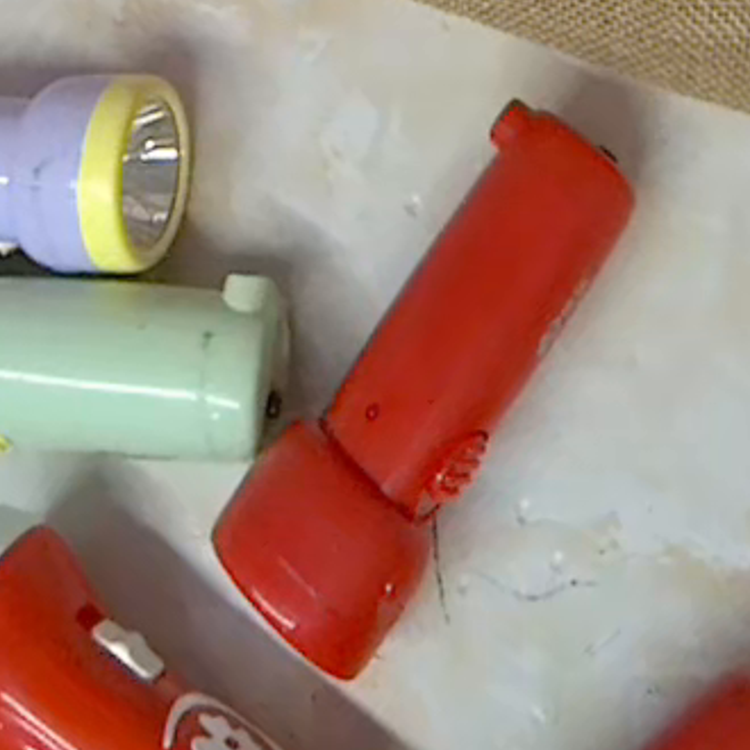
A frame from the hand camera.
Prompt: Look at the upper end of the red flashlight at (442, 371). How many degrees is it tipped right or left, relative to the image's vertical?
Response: right by 33°

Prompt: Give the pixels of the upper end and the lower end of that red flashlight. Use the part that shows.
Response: (590, 143) and (275, 628)

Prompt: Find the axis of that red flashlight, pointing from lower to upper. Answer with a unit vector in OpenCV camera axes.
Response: [0.61, -0.79, -0.01]

